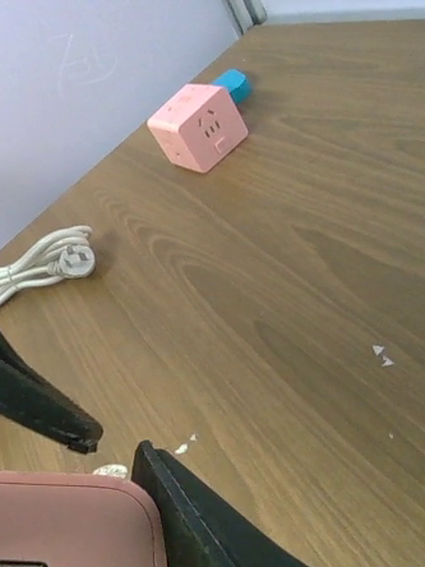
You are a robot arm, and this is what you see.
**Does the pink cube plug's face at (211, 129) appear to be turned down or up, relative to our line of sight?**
down

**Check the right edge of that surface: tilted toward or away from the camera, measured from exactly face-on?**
away

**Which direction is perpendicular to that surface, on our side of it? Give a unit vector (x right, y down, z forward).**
x=0.55, y=0.39, z=-0.74

